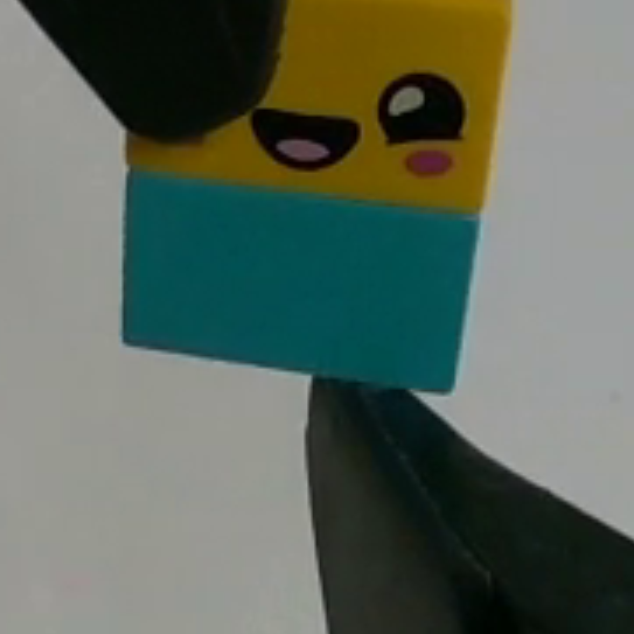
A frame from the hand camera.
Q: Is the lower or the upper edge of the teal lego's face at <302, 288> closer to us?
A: upper
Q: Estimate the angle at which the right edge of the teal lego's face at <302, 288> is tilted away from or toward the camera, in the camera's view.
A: toward by 6°
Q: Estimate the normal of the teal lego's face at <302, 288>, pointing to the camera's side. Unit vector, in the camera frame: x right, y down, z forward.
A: [-0.09, 0.51, -0.85]
